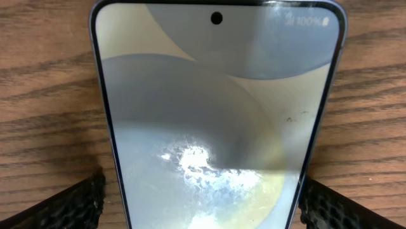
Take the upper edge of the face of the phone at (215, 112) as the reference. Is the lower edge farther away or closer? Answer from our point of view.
Farther away.
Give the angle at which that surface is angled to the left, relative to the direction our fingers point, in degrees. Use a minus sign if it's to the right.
0
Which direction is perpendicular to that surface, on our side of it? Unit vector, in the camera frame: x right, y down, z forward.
[-0.01, 0.41, -0.91]
